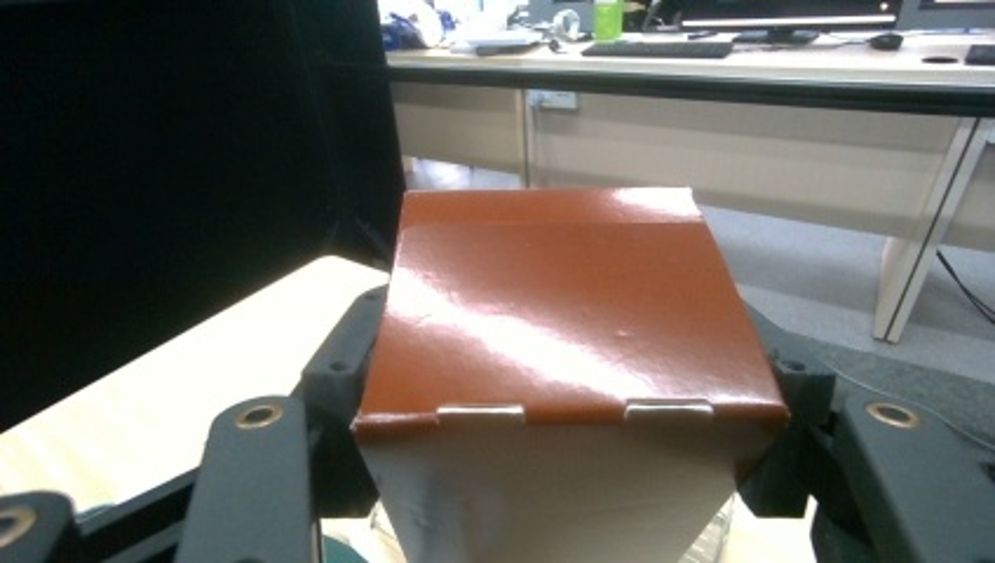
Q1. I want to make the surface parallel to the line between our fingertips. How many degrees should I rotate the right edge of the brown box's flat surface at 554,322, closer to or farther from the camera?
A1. 0 degrees

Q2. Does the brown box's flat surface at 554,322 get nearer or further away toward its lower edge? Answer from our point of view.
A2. Nearer

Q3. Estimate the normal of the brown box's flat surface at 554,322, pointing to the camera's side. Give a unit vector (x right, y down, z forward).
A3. [0.01, -0.72, -0.70]

